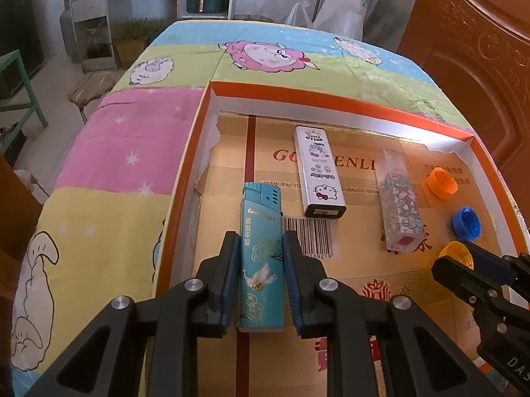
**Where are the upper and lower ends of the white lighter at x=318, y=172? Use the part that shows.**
x=308, y=123 and x=326, y=220

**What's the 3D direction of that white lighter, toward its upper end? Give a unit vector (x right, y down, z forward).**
[0.01, -0.81, 0.59]

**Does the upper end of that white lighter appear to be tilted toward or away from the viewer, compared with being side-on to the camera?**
Away from the viewer.

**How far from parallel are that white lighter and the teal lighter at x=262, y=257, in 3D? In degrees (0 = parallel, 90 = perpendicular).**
6 degrees.

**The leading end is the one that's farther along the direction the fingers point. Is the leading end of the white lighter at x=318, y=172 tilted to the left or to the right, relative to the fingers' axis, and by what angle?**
1 degree to the right.

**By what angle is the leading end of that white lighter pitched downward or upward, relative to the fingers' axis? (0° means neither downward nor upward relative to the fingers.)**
33 degrees upward.

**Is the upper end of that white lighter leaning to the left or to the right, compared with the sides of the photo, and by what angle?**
10 degrees to the left.

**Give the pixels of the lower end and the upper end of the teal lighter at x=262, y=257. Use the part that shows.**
x=263, y=332 and x=260, y=182

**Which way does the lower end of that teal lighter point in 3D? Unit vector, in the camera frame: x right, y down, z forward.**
[0.02, 0.86, -0.50]

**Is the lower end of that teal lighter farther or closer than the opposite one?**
Closer.

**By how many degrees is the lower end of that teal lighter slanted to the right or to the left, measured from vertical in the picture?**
1 degree to the right.

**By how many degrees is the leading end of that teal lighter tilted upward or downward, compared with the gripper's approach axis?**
39 degrees upward.

